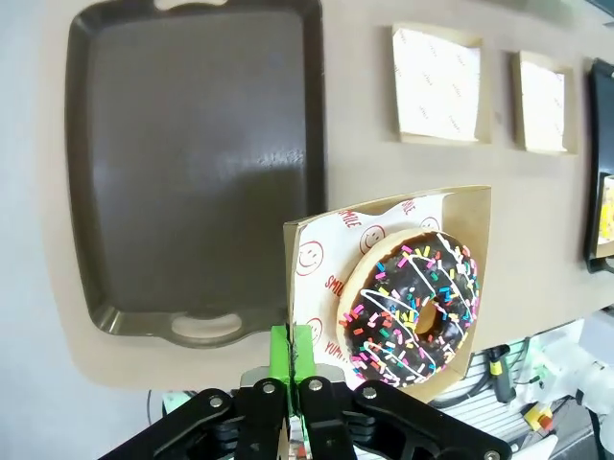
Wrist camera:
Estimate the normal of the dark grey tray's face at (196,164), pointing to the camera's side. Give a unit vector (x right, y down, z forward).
x=0.16, y=0.21, z=-0.96
